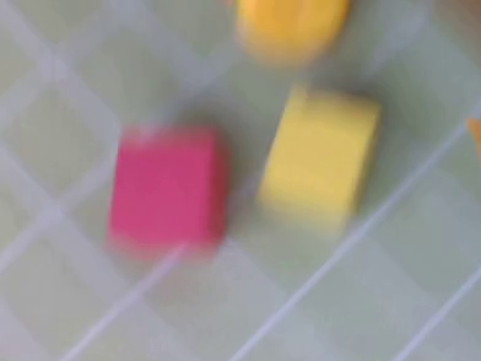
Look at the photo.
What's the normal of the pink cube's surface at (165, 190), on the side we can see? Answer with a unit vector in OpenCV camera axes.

[-0.19, -0.05, -0.98]

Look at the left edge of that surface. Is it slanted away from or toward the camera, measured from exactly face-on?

Away

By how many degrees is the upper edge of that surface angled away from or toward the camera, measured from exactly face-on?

3° away

